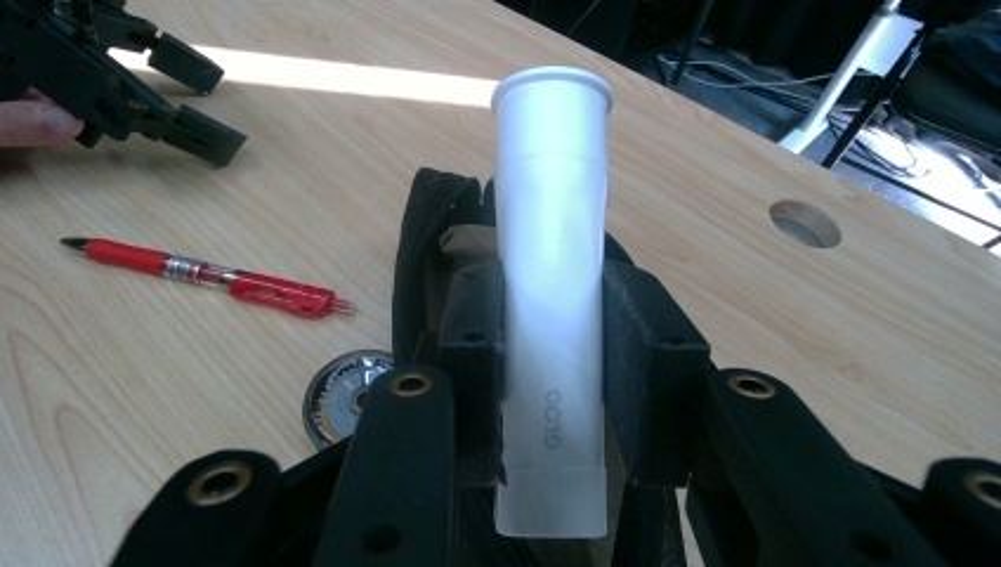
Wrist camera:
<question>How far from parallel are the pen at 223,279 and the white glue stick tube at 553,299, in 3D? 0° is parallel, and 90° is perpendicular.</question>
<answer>78 degrees.</answer>
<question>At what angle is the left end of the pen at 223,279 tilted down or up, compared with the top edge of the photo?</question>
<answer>14 degrees up.</answer>
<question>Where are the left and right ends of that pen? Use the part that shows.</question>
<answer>62,240 and 350,310</answer>
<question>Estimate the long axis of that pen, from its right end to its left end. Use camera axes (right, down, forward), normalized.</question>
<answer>(-0.97, -0.23, 0.02)</answer>
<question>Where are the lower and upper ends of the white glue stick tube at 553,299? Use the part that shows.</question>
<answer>553,539 and 552,66</answer>
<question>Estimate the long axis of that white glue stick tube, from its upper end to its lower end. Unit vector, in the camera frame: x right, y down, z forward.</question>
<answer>(-0.02, 0.99, -0.17)</answer>
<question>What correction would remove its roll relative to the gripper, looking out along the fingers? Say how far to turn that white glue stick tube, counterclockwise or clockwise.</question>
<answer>Turn it 1 degree counterclockwise.</answer>
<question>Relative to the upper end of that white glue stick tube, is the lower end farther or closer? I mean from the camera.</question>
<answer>Closer.</answer>
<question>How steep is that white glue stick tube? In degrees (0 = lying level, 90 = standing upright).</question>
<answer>31 degrees.</answer>
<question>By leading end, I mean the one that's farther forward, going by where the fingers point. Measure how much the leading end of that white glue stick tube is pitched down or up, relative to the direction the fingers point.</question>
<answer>62 degrees up.</answer>
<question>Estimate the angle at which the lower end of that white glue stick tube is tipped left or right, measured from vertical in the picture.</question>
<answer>0 degrees.</answer>
